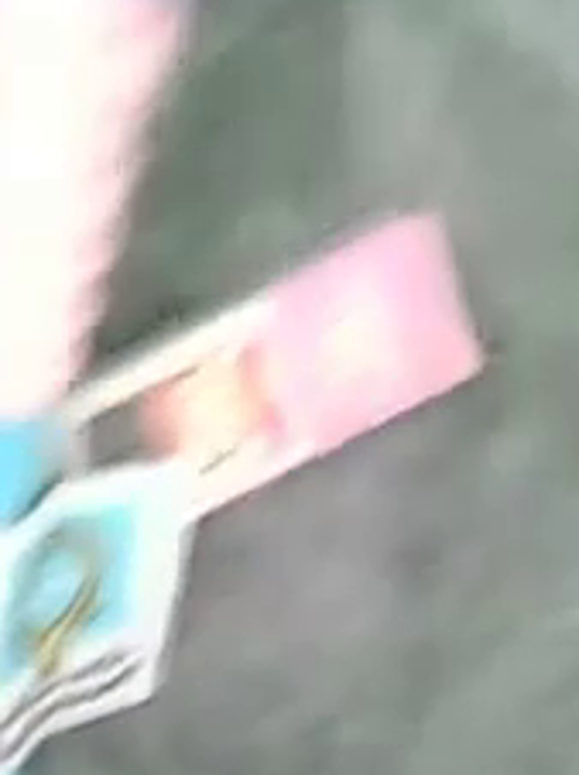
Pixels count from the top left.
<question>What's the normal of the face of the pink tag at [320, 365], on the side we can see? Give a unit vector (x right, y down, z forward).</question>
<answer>[0.36, -0.02, -0.93]</answer>
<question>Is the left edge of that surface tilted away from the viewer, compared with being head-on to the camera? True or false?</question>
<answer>false</answer>
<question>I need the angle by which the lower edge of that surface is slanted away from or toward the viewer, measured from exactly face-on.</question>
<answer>2 degrees toward</answer>
